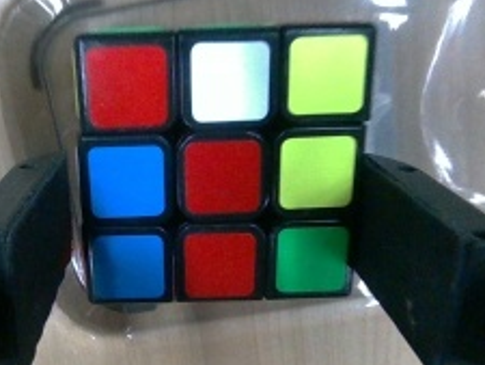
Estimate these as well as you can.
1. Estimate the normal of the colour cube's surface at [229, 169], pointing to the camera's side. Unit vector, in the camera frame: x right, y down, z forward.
(0.21, 0.29, -0.94)
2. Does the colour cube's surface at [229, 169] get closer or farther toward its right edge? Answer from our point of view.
farther
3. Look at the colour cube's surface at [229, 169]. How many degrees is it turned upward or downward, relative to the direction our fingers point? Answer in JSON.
{"direction": "up", "degrees": 4}
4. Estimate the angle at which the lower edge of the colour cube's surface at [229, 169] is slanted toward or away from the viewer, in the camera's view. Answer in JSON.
{"direction": "away", "degrees": 15}
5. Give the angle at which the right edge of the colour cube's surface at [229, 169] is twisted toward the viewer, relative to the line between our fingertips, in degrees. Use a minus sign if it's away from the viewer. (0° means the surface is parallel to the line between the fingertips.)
-2
